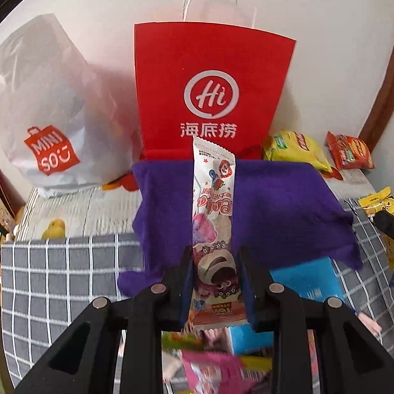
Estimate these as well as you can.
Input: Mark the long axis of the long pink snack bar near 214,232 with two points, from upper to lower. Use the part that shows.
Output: 210,136 and 218,328
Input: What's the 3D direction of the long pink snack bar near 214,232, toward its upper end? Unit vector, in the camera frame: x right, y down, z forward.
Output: [0.00, -0.92, 0.38]
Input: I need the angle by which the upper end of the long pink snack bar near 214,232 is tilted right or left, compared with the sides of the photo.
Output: 2° left
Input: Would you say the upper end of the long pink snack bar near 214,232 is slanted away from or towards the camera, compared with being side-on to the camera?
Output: away from the camera
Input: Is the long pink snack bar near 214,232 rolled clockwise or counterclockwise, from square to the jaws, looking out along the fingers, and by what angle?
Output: 3° counterclockwise
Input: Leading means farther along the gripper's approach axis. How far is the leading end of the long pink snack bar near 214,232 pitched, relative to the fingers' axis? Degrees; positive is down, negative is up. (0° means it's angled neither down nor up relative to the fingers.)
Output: -54
